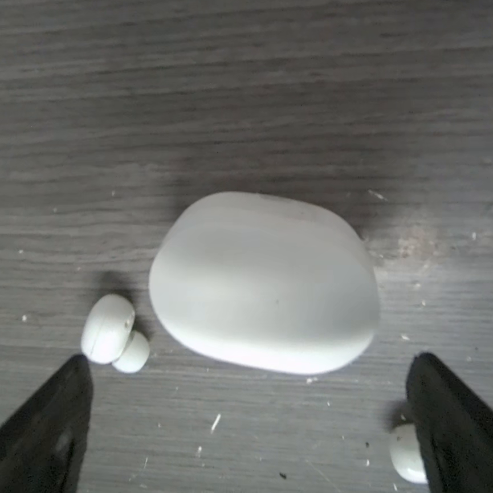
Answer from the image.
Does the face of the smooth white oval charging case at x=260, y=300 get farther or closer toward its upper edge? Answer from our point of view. closer
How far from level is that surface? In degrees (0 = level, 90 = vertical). 6°
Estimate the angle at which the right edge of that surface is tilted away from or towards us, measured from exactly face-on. towards by 1°
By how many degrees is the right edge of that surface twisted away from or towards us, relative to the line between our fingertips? towards by 2°
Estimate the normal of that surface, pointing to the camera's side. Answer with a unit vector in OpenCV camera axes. x=-0.05, y=0.49, z=-0.87
